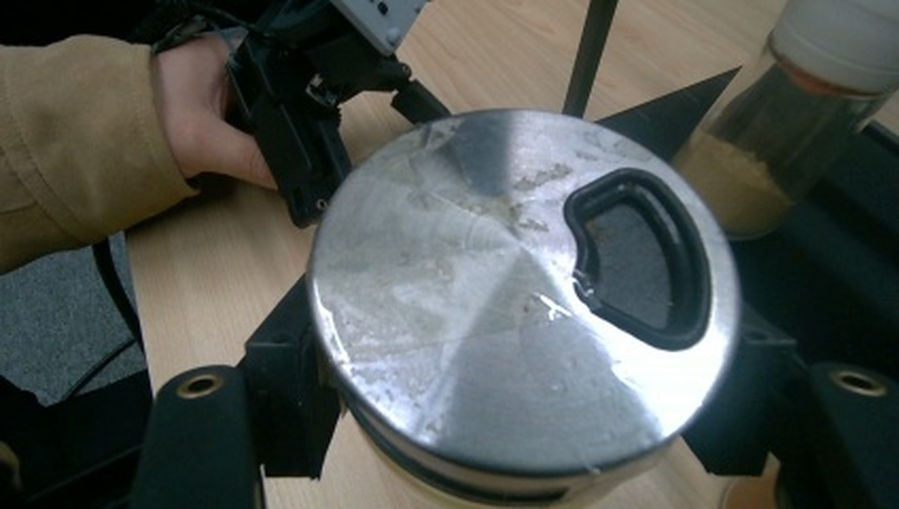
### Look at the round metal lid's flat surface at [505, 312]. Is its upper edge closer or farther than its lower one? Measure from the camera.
Farther.

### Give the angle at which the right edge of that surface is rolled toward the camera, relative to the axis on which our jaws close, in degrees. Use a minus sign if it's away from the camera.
-1

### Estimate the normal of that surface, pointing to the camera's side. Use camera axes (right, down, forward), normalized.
(0.02, -0.52, -0.85)

